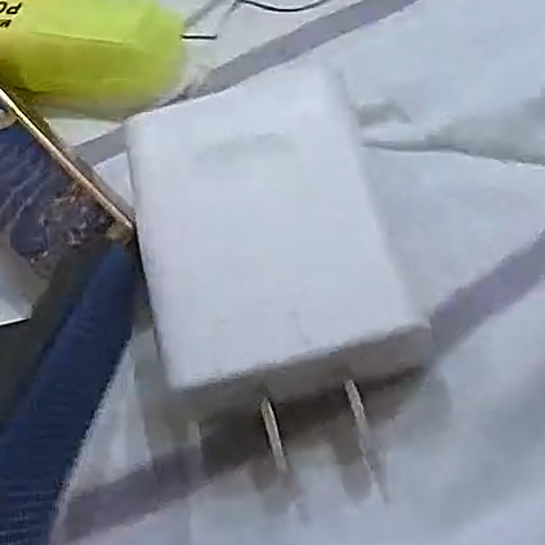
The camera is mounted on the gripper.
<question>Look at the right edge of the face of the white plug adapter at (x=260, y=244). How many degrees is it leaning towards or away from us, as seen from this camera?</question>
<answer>towards by 11 degrees</answer>
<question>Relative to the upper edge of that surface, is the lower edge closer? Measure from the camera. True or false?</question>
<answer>true</answer>
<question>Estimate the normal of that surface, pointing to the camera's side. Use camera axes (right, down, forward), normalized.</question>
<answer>(-0.17, -0.40, -0.90)</answer>
